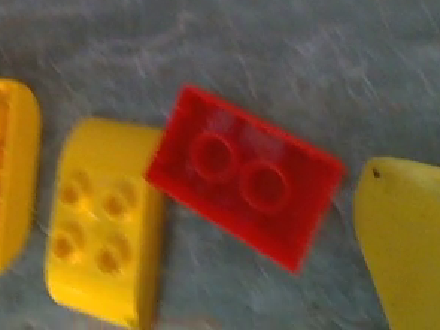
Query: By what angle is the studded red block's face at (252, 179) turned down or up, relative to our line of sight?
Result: 0°
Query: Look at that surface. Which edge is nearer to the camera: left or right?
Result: the right edge
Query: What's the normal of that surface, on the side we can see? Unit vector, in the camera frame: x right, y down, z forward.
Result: [-0.27, -0.03, -0.96]
